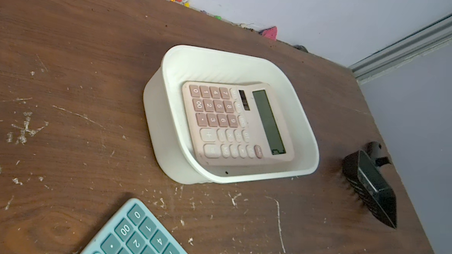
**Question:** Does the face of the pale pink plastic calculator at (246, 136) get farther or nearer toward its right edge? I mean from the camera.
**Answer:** Farther.

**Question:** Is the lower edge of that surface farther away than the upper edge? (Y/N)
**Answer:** N

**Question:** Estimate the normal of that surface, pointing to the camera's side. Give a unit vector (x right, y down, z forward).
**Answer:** x=0.62, y=-0.34, z=-0.71

